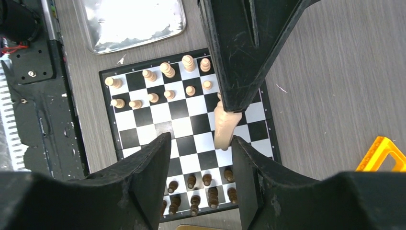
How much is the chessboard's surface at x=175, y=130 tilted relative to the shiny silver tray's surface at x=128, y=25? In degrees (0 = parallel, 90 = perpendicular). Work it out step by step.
Normal (right, down, forward): [-0.02, 0.02, -1.00]
Other normal: [-0.02, 0.01, -1.00]
Result: 0°
